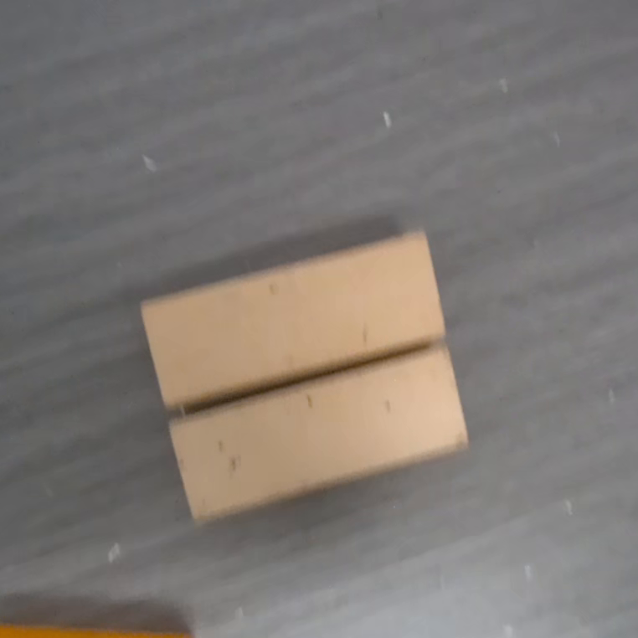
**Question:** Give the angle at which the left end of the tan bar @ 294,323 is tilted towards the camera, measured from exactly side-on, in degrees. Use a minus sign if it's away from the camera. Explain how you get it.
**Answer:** Ends: left 152,362; right 438,283
Axis, right to left (right, down, forward): (-0.97, 0.24, -0.10)
Result: 3

